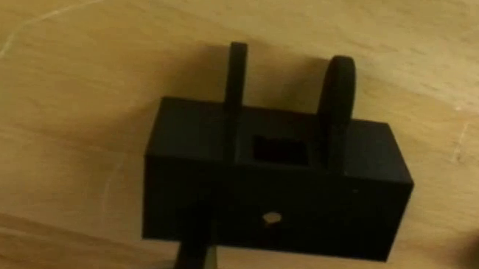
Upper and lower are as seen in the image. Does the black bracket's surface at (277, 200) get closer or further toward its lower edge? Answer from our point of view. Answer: Further.
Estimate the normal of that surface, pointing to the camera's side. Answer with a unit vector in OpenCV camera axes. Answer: x=-0.01, y=0.50, z=-0.87
